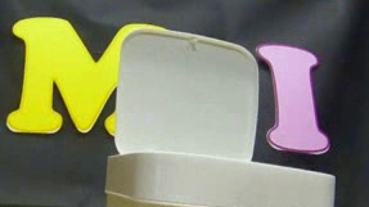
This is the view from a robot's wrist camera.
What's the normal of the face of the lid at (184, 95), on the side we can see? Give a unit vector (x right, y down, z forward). [0.35, -0.13, -0.93]
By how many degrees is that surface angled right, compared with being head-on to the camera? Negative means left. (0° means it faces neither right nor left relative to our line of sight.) 21
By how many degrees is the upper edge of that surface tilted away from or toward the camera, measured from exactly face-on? 9 degrees away
